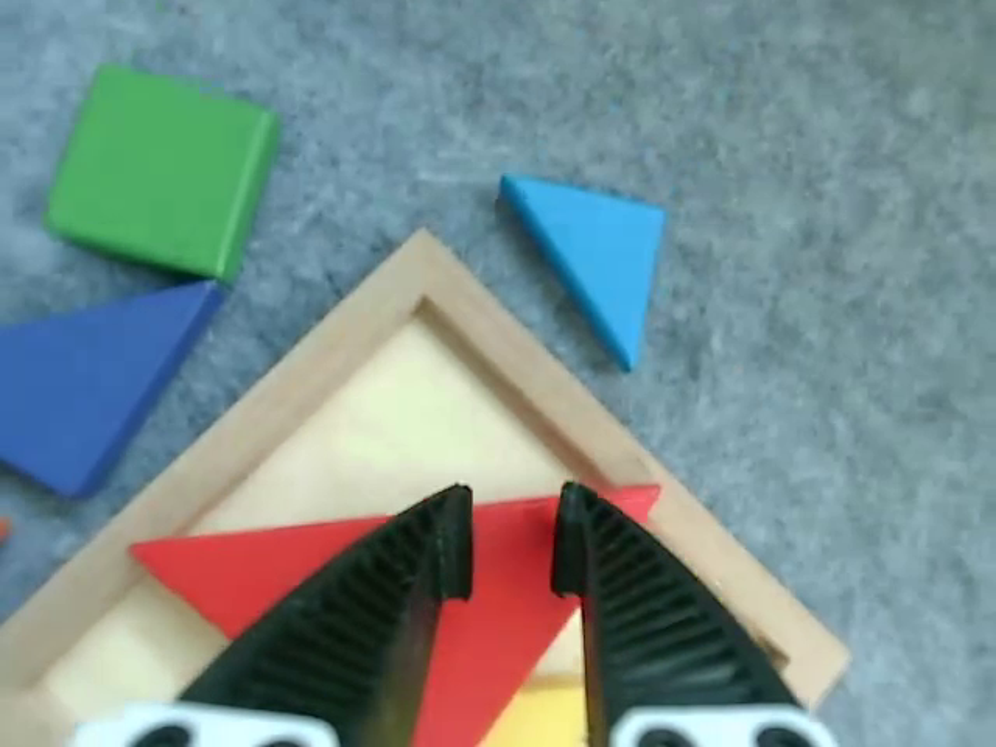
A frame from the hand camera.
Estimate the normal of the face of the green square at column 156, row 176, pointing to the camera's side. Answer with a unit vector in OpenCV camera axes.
(0.09, -0.11, -0.99)

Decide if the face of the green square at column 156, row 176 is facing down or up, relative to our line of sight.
up

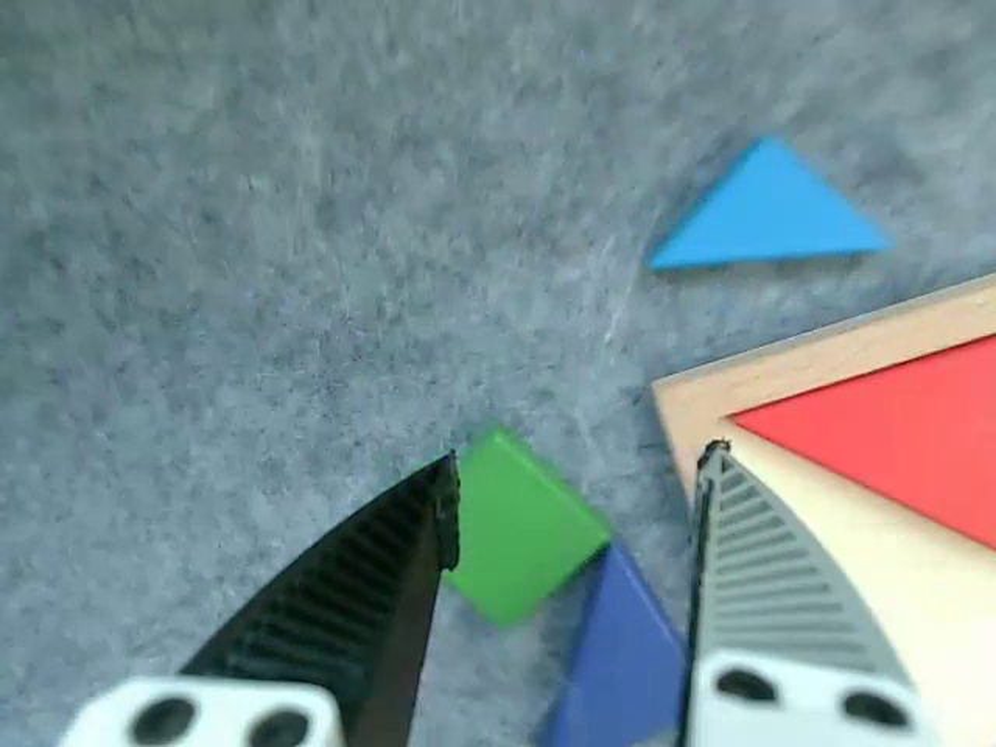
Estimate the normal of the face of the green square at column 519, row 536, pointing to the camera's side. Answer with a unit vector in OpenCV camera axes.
(-0.07, 0.20, -0.98)

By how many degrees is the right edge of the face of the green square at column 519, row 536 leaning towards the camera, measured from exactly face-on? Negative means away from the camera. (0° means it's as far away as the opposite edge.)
3

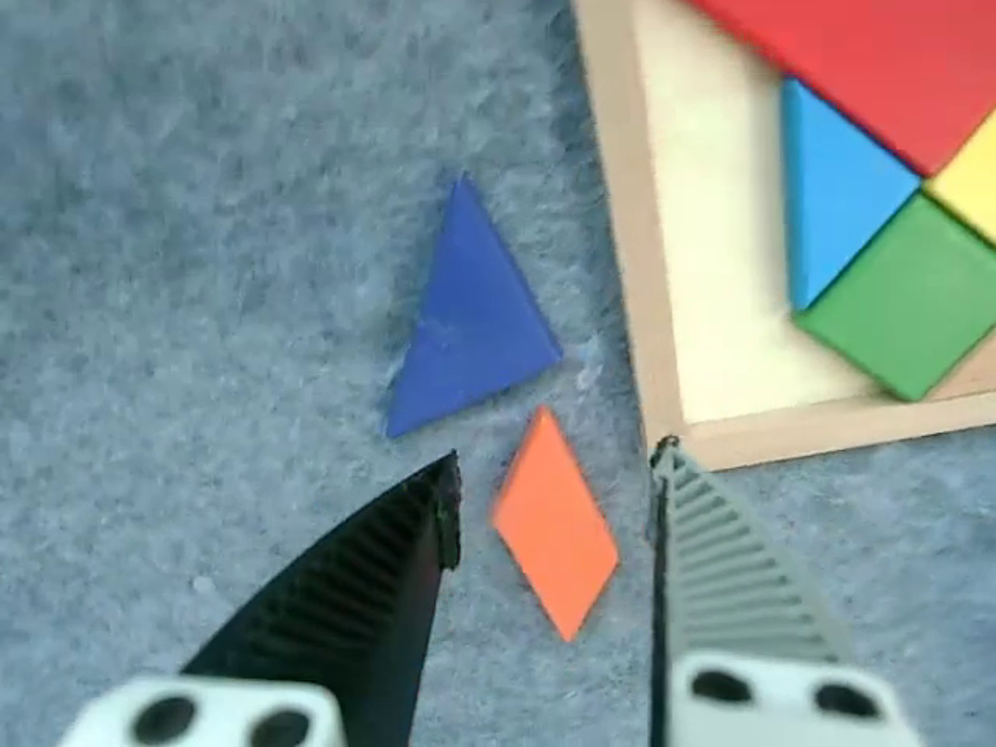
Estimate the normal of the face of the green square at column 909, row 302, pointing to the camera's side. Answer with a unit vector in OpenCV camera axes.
(-0.02, 0.41, -0.91)

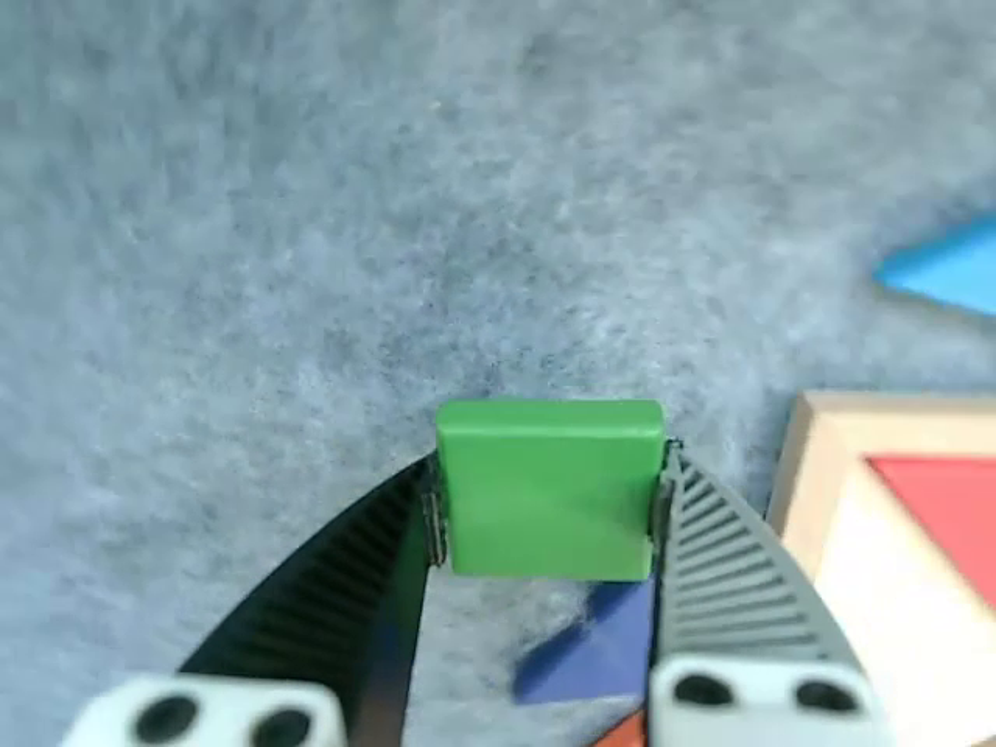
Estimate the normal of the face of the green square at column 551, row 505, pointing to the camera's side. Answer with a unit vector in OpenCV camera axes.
(-0.07, 0.51, -0.86)

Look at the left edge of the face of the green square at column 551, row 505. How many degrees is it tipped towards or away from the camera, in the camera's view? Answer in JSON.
{"direction": "away", "degrees": 1}

